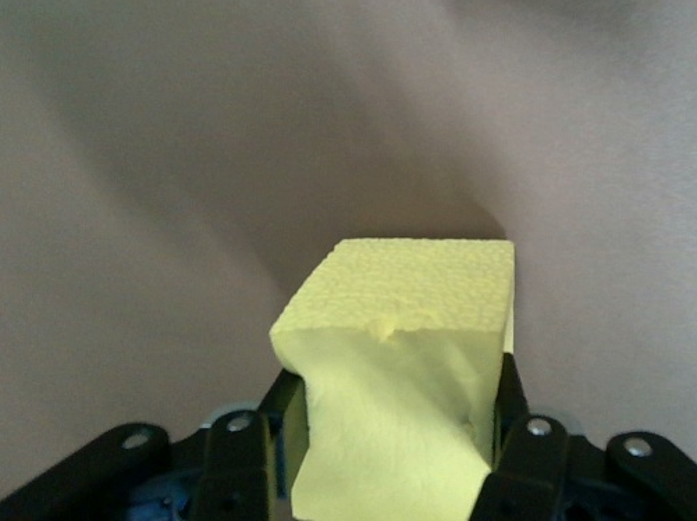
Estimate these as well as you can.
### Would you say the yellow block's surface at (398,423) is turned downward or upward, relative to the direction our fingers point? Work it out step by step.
Normal (right, down, forward): x=-0.26, y=0.36, z=-0.90
Fingers: x=0.16, y=-0.21, z=0.96
Result: down

